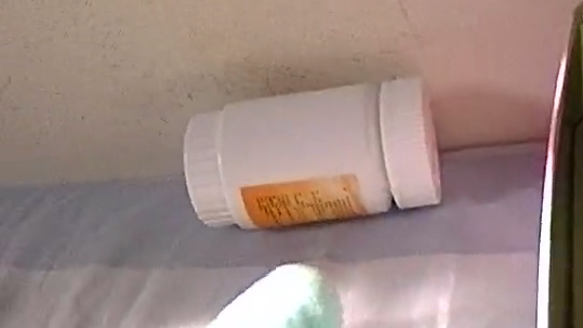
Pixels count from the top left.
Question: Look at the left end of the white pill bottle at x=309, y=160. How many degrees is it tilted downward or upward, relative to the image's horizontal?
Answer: Down by 10 degrees.

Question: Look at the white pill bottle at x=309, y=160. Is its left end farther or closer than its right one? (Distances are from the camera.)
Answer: Farther.

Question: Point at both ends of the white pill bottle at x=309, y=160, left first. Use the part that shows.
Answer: x=185, y=184 and x=437, y=138

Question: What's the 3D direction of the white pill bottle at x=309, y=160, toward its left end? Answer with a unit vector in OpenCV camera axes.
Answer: x=-0.96, y=0.17, z=0.24

